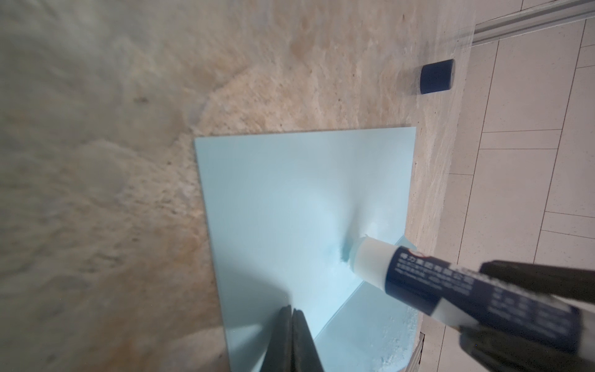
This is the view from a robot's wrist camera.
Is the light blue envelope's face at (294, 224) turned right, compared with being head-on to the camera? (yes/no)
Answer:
Yes.
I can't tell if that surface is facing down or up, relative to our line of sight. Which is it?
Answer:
Down.
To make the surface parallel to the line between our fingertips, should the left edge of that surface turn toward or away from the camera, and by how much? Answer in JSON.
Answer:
{"turn": "away", "degrees": 45}
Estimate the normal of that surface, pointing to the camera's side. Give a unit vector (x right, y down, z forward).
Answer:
[0.75, 0.11, -0.65]
